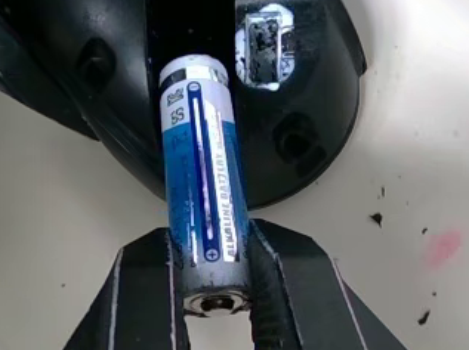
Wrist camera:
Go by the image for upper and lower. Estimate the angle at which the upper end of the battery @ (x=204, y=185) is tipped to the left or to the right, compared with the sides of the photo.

5 degrees left

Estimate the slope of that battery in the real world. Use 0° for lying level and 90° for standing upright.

19 degrees

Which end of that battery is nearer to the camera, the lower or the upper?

lower

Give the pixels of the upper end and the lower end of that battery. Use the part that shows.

(x=192, y=54) and (x=215, y=315)

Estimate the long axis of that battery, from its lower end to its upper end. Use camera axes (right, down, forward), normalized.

x=-0.10, y=-0.84, z=0.53

